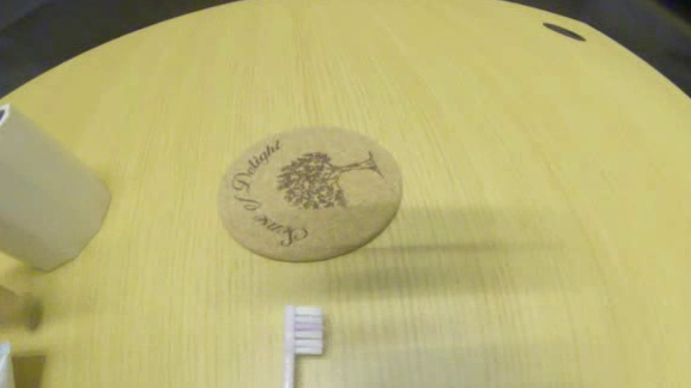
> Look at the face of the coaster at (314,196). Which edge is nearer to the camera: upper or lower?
the lower edge
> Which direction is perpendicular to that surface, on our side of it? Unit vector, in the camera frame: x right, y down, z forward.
(-0.07, -0.63, -0.77)
